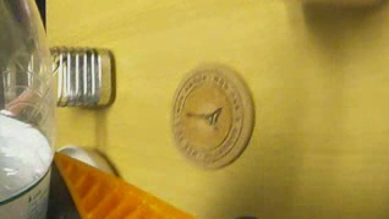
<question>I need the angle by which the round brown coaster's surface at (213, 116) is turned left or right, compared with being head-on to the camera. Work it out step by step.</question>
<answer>Normal (right, down, forward): x=-0.73, y=0.02, z=-0.68
Result: Left by 44°.</answer>
